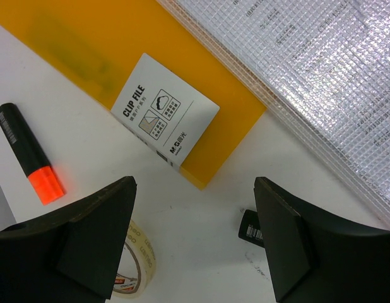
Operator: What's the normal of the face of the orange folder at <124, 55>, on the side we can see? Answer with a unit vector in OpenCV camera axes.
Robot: (-0.35, 0.21, -0.91)
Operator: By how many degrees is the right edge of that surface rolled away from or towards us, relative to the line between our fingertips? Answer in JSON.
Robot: {"direction": "towards", "degrees": 18}
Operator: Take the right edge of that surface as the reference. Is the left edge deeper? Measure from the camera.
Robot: yes
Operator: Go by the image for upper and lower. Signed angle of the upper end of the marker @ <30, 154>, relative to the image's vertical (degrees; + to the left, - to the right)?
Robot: 29
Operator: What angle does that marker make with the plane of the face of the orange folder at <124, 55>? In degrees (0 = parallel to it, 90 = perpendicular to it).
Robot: 2 deg
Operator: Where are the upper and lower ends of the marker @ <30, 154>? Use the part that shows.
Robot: <2, 104> and <55, 200>
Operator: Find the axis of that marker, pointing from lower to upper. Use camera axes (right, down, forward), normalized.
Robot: (-0.48, -0.88, 0.01)
